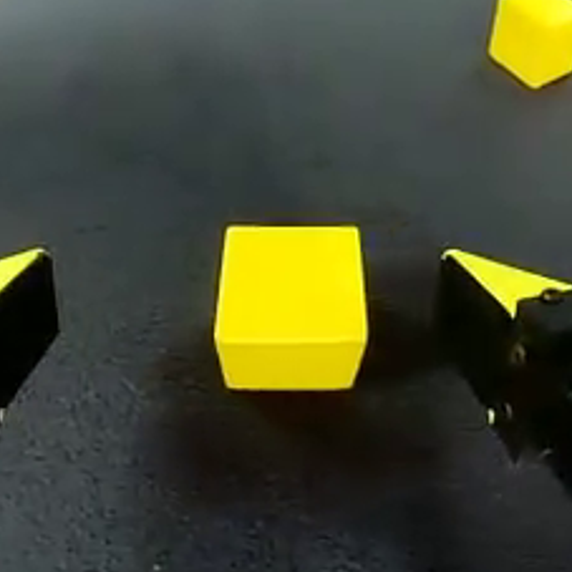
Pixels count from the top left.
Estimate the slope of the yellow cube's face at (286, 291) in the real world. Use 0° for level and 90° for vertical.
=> 1 deg
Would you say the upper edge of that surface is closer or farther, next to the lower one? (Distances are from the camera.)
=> farther
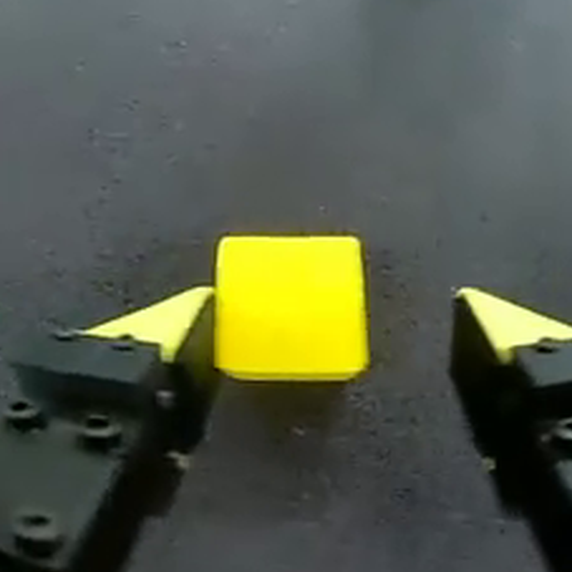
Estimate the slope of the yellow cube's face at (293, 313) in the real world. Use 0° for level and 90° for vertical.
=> 0 deg
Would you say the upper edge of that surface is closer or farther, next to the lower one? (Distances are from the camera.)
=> farther
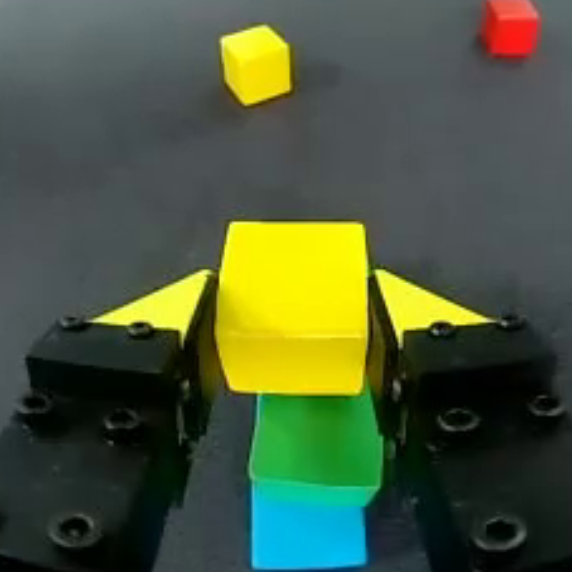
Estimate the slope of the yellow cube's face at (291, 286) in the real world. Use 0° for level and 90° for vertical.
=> 10 deg
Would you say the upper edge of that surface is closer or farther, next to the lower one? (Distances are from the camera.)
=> farther
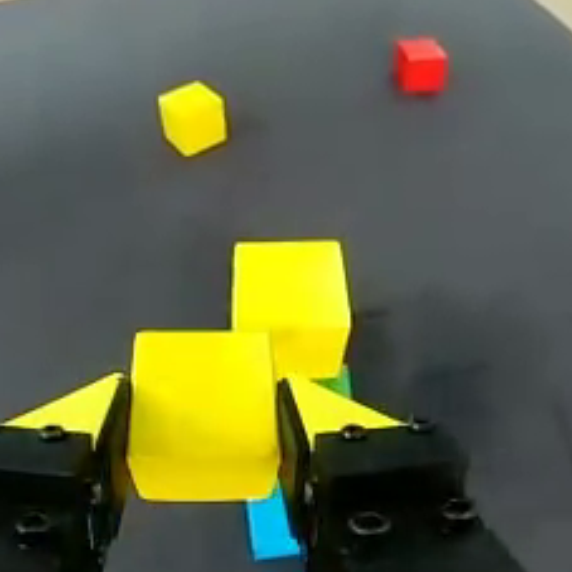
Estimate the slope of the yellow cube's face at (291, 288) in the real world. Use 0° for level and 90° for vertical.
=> 3 deg
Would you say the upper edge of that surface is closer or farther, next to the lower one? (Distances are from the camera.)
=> farther
